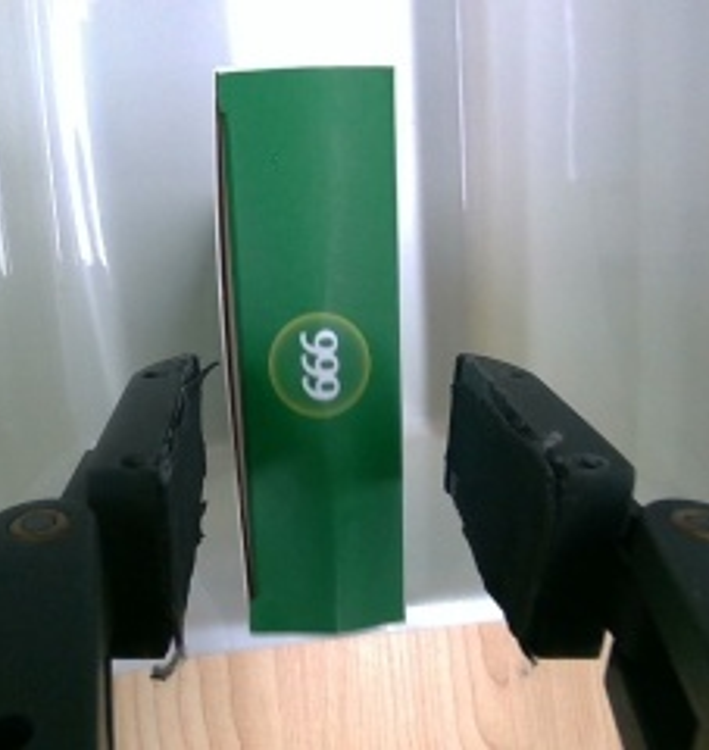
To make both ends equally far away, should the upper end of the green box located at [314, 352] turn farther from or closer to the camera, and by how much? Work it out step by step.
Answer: Ends: upper [298, 68]; lower [329, 629]
Axis, lower to upper (right, down, forward): x=-0.05, y=-0.99, z=-0.12
Result: turn it farther from the camera by 6 degrees
